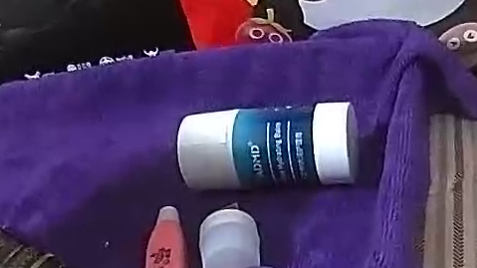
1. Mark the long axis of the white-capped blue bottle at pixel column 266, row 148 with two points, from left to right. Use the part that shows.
column 177, row 155 and column 356, row 144
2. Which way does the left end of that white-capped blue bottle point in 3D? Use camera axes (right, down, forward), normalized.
[-0.94, 0.08, 0.32]
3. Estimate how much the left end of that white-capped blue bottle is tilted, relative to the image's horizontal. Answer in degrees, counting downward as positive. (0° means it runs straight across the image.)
4
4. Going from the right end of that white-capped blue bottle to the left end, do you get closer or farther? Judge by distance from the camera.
farther
